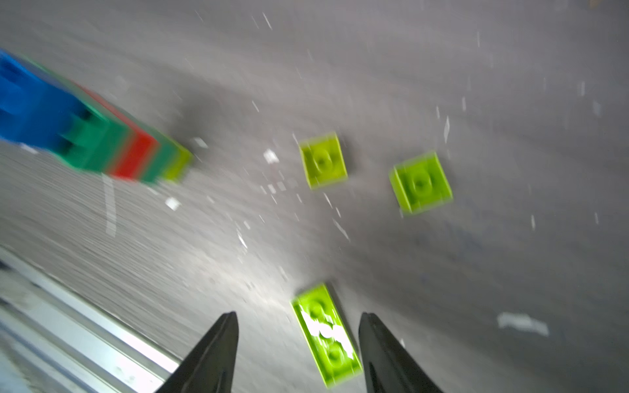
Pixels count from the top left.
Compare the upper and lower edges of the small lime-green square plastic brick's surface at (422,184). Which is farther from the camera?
the upper edge
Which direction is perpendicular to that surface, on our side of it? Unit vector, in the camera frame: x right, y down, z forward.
[-0.25, -0.09, -0.96]
